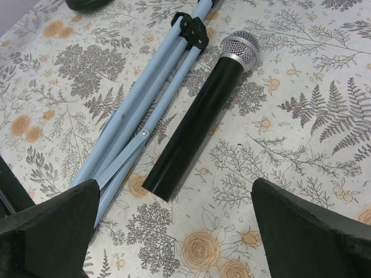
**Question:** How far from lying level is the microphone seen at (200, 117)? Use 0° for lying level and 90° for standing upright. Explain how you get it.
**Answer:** Ends: lower (154, 194); upper (250, 33)
Axis, upper to lower (right, down, forward): x=-0.50, y=0.83, z=-0.23
Up: x=-0.25, y=-0.44, z=-0.86
Result: 3°.

